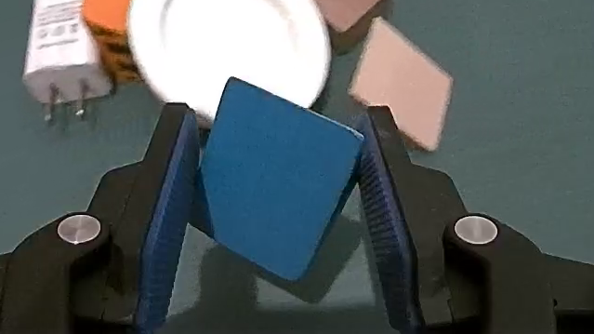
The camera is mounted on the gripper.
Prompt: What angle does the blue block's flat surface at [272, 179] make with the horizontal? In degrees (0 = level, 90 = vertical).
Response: 28°

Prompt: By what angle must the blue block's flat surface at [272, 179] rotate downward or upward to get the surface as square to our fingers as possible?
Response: turn it 30° down

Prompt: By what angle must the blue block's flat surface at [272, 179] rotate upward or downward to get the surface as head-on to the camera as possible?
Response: turn it 6° up

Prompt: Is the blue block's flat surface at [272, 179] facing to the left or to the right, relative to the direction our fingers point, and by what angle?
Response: 19° left

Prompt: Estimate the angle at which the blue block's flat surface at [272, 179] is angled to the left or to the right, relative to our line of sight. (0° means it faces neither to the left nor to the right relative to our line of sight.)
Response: 16° left

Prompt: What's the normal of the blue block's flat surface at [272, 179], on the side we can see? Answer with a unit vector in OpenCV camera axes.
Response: x=-0.23, y=0.08, z=-0.97

